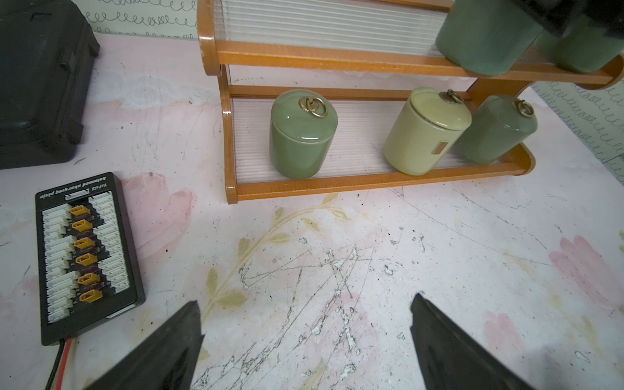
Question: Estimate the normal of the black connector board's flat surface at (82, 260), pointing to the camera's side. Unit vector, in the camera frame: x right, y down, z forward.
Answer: x=0.21, y=-0.47, z=-0.86

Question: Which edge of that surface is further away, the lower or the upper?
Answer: upper

